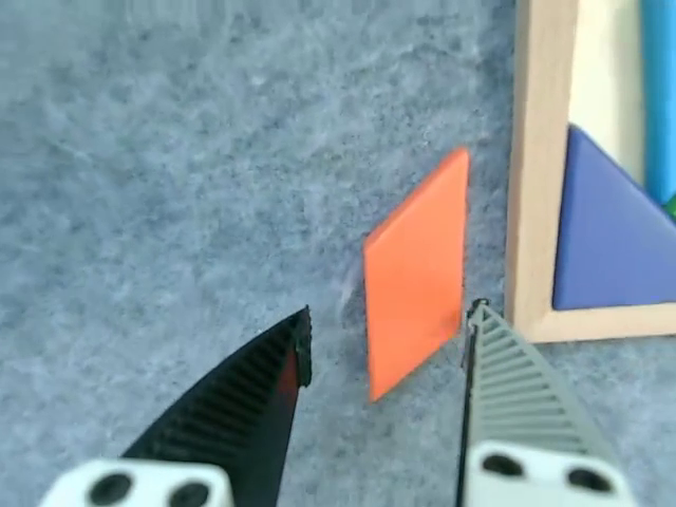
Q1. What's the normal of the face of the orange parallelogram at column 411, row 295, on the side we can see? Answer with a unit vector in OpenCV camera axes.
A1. [0.01, 0.41, -0.91]

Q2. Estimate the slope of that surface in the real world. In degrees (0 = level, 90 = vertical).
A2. 2 deg.

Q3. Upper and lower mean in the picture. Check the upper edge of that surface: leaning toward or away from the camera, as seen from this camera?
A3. Toward the camera.

